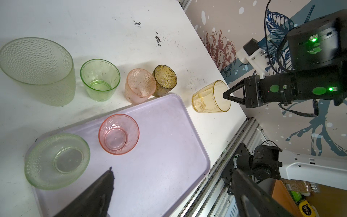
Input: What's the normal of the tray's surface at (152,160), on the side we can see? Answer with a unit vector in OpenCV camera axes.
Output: x=0.50, y=-0.33, z=-0.80
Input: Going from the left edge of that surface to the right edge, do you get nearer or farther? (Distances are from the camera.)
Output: Farther
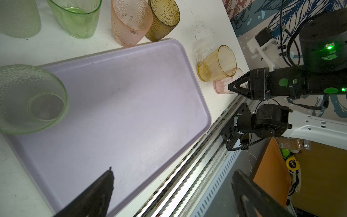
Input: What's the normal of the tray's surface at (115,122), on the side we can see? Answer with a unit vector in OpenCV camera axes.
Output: x=0.52, y=-0.11, z=-0.84
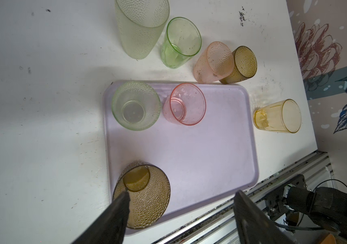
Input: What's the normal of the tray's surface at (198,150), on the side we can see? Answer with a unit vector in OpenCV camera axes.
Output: x=0.34, y=-0.08, z=-0.94
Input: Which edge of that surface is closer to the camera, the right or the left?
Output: The left edge
